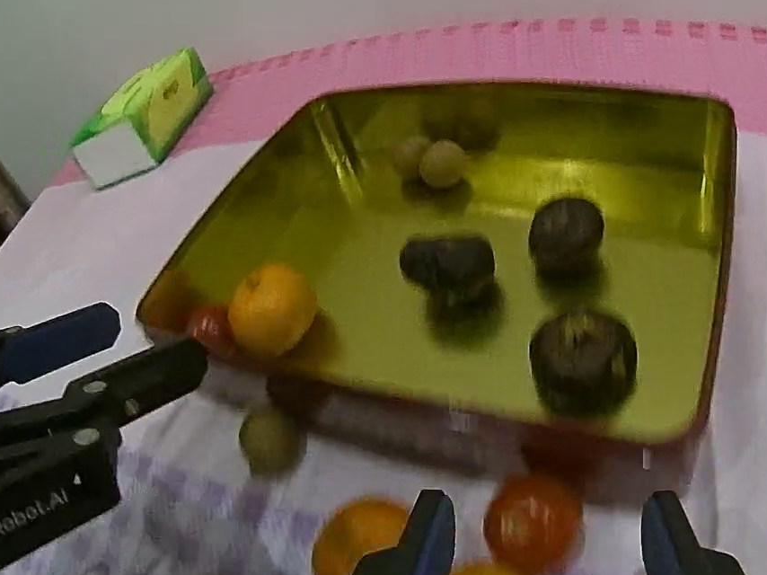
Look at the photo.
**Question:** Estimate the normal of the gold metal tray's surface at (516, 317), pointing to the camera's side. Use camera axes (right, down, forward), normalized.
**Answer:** [-0.35, -0.64, -0.69]

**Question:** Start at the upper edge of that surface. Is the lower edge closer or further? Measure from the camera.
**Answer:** Closer.

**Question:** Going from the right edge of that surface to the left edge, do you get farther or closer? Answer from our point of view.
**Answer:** Farther.

